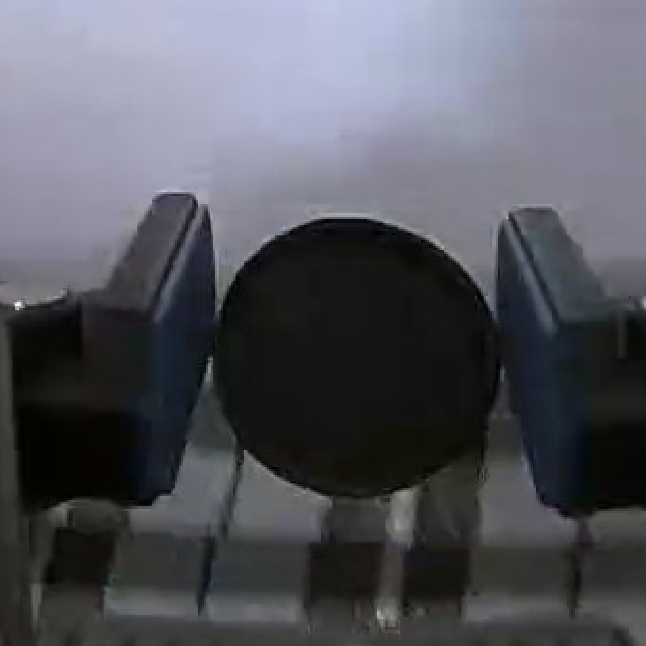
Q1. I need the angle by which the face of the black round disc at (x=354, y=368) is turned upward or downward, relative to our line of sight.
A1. down by 2°

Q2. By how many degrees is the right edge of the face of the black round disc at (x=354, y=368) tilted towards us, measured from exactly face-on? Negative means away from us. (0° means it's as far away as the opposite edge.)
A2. 7

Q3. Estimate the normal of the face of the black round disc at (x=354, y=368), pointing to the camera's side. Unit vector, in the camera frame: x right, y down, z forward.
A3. (-0.15, 0.00, -0.99)

